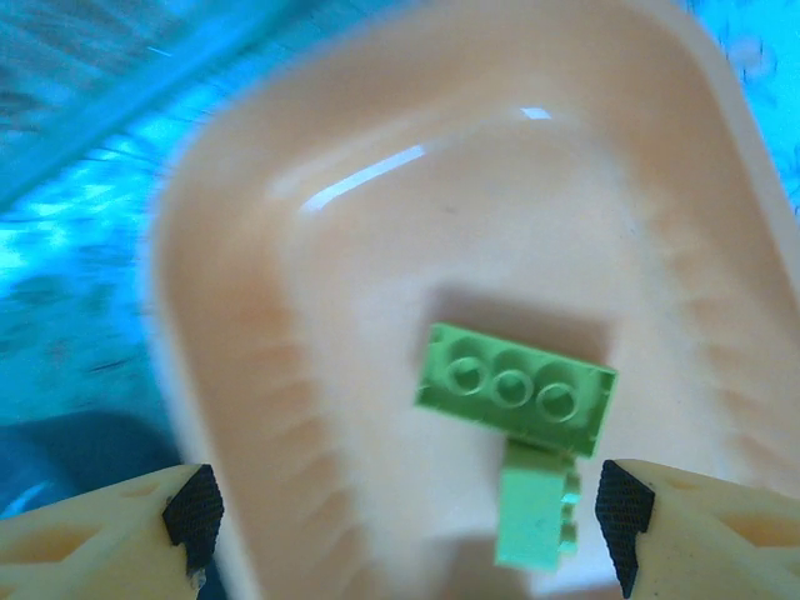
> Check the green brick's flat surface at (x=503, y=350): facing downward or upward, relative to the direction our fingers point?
Up
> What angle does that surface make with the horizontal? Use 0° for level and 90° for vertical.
2 degrees
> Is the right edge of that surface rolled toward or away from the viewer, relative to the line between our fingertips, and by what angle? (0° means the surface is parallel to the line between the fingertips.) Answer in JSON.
{"direction": "toward", "degrees": 15}
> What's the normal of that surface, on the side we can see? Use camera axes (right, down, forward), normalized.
[-0.26, -0.01, -0.97]
